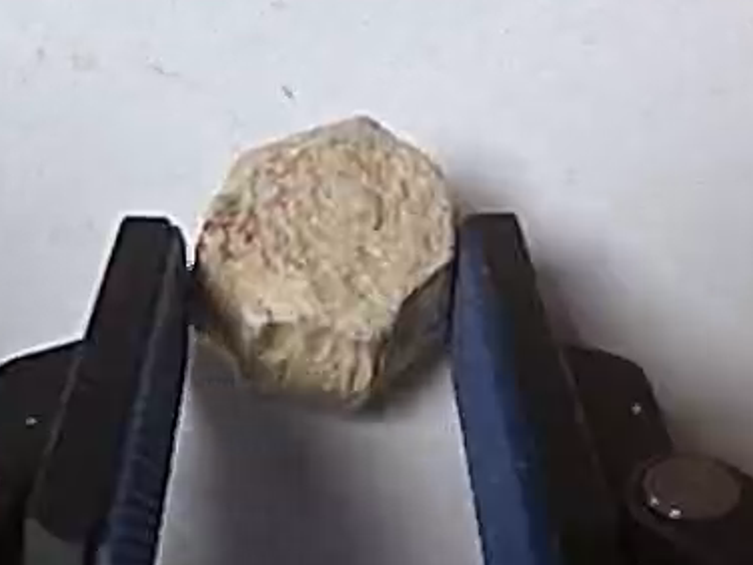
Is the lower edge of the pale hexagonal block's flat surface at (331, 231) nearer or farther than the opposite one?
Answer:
nearer
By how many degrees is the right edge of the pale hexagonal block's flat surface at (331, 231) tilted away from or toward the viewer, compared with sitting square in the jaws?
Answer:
6 degrees toward
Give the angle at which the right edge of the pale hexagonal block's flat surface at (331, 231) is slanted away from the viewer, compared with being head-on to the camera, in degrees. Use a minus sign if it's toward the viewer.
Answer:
-6
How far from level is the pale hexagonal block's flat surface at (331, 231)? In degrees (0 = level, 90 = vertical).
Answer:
6 degrees
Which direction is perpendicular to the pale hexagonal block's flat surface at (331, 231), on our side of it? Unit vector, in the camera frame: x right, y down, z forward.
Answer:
(-0.05, -0.44, -0.90)
